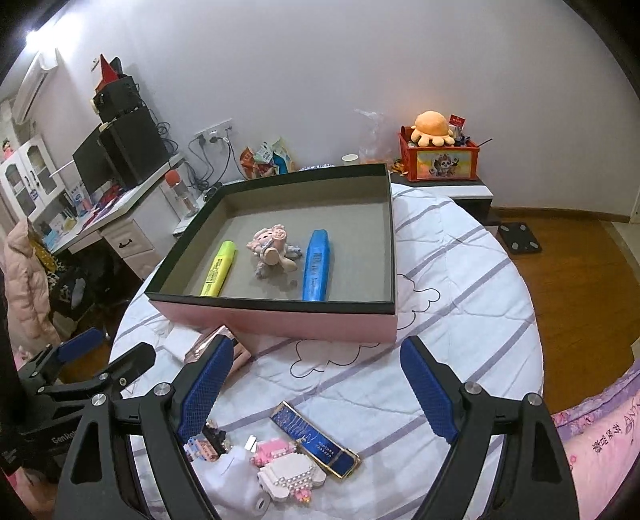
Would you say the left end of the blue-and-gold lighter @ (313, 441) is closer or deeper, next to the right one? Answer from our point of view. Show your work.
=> Ends: left (275, 407); right (353, 471)
Axis, right to left (right, down, forward): [-0.73, -0.31, 0.61]
Result: Deeper.
